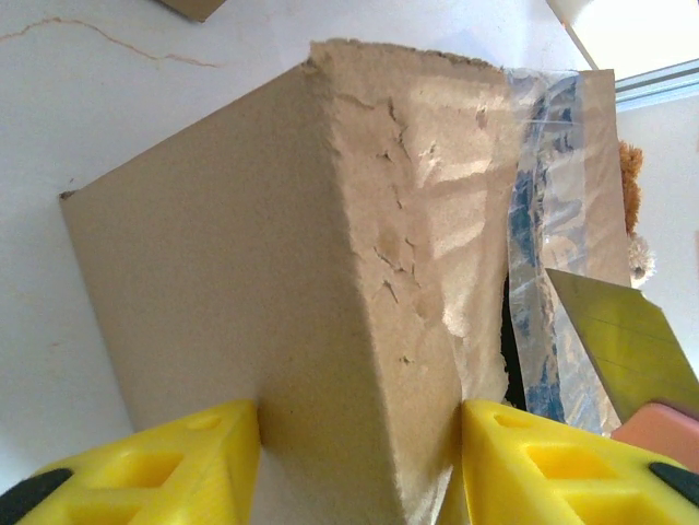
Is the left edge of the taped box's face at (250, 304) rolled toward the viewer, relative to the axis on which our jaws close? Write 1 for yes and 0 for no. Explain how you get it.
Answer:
Normal (right, down, forward): [-0.66, 0.24, -0.71]
Line between the fingertips: [1.00, -0.02, -0.02]
Result: 0
